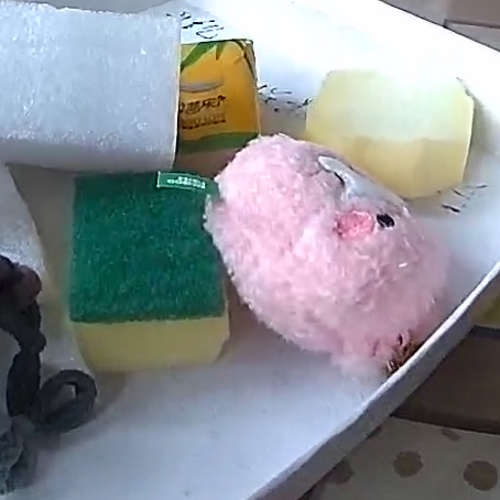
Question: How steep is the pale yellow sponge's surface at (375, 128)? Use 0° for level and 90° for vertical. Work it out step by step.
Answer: Normal (right, down, forward): [0.04, -0.76, -0.65]
Up: [-0.04, -0.68, -0.73]
Result: 8°

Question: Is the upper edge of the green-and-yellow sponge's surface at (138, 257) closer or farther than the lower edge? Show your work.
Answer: Normal (right, down, forward): [0.02, -0.67, -0.74]
Result: Farther

